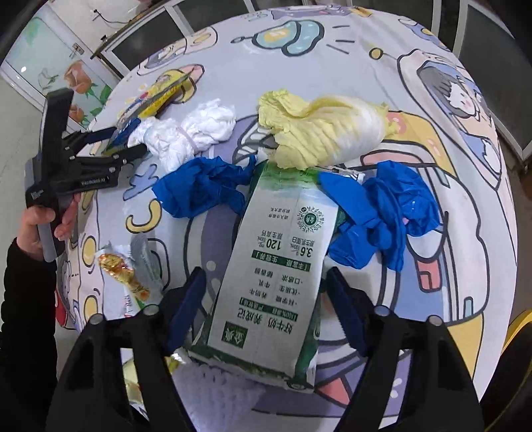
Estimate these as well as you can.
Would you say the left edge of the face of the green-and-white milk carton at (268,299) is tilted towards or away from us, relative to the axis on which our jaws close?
away
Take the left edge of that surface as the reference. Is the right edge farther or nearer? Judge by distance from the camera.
nearer
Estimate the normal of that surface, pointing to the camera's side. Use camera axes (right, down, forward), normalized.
(-0.21, -0.25, -0.95)
